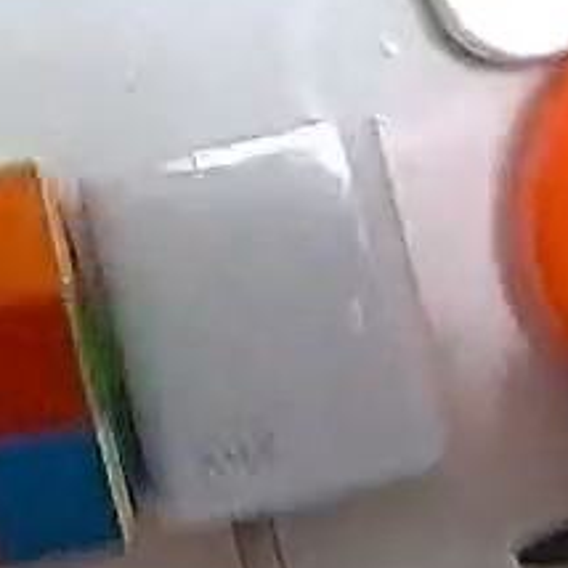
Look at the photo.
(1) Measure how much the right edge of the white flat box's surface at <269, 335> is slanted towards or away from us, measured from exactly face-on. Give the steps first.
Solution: Normal (right, down, forward): [0.06, 0.01, -1.00]
Result: 3 deg away
